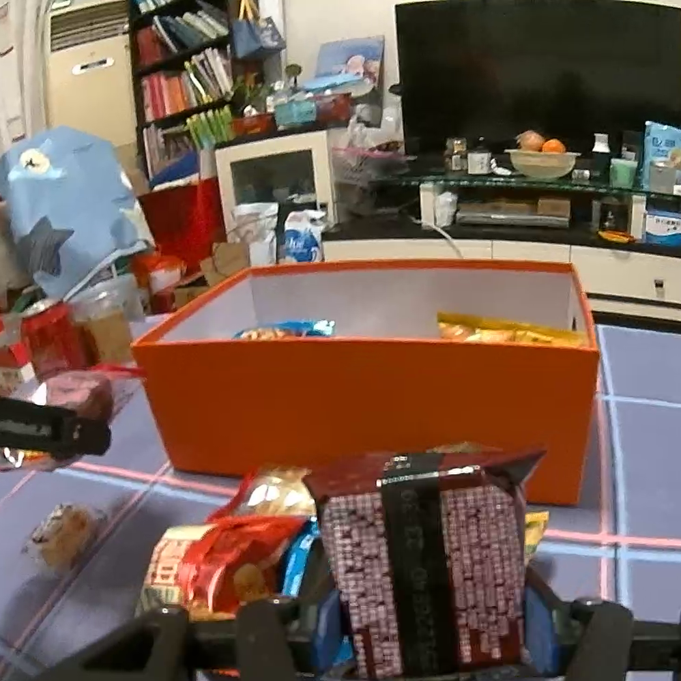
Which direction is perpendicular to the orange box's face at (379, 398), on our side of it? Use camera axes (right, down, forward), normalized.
x=-0.32, y=0.40, z=-0.86

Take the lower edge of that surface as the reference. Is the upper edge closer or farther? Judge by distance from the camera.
closer

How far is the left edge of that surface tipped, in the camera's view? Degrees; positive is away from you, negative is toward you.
17

